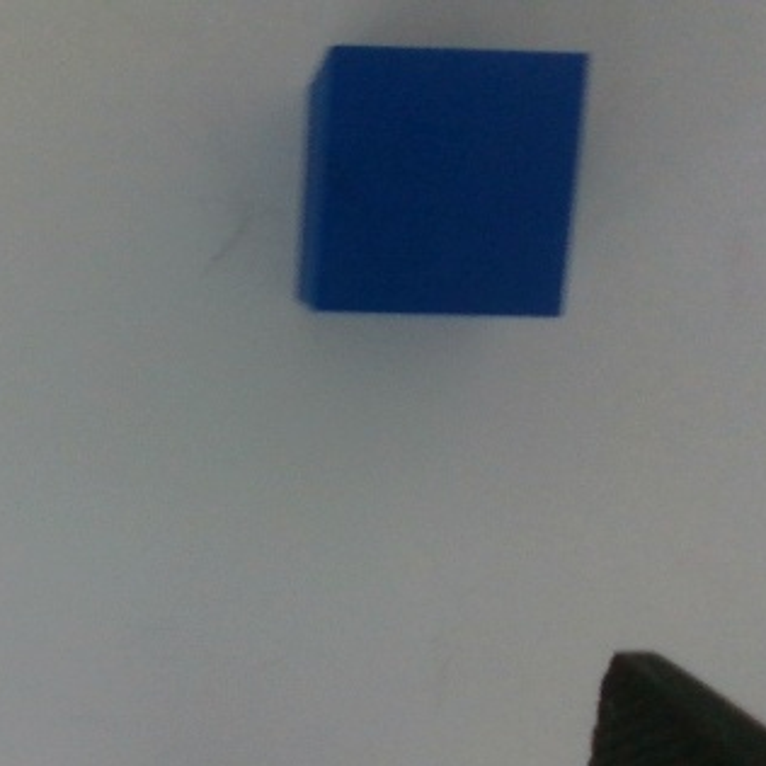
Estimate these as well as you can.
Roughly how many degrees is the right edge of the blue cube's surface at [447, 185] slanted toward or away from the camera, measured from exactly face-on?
away by 10°
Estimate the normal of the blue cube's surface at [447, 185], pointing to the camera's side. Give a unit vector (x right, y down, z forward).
[0.12, 0.11, -0.99]
